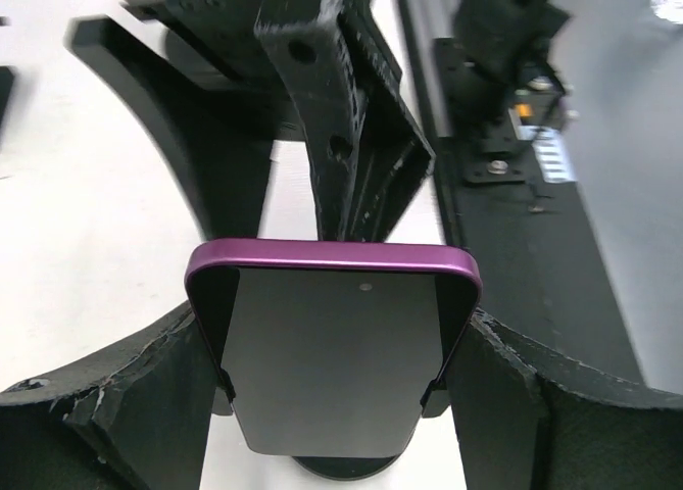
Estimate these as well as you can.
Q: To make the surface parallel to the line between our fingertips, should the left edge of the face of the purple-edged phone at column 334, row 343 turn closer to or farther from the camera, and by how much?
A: turn it 1° closer to the camera
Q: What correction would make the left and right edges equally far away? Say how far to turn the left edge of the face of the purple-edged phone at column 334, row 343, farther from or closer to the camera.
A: turn it 3° closer to the camera
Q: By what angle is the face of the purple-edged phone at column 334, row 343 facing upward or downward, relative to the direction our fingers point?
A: 6° up
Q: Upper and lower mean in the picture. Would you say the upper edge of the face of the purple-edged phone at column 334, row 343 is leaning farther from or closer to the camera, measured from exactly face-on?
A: closer
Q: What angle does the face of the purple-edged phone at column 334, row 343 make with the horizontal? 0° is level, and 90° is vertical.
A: 68°
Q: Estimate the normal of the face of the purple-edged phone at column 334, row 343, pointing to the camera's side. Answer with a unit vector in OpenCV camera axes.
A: [-0.02, 0.69, -0.72]
